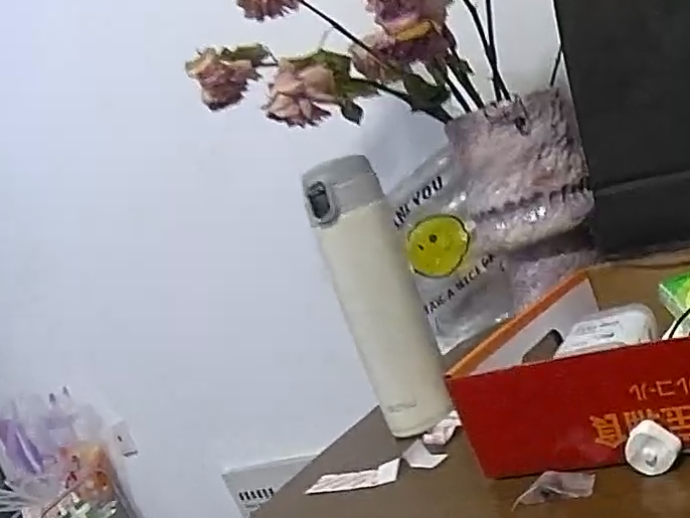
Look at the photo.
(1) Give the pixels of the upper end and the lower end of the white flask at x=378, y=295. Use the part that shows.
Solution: x=336, y=158 and x=426, y=430
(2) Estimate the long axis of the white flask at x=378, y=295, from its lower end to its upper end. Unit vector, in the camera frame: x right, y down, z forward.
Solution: x=-0.34, y=-0.94, z=-0.07
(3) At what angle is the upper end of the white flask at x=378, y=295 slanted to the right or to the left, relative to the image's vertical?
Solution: 18° left
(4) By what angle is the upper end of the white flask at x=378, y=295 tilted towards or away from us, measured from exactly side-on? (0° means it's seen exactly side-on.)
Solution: 8° towards
